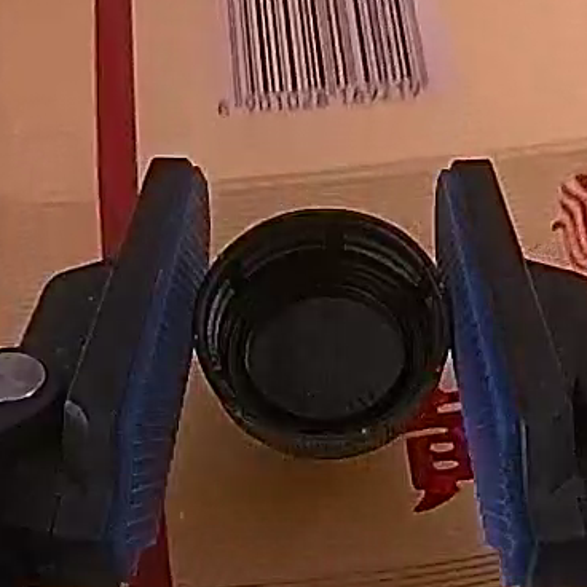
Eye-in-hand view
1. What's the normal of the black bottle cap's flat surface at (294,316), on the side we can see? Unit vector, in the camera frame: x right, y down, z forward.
x=-0.02, y=-0.09, z=-1.00
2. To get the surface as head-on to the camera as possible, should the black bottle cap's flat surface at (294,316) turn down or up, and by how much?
turn it 4° down
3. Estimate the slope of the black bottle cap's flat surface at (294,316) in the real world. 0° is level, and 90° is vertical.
10°
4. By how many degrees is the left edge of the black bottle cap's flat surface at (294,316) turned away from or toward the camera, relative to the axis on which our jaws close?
0°
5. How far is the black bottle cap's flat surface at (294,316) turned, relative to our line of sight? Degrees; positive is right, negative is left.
-1
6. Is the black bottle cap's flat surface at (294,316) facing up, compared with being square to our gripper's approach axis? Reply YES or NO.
YES
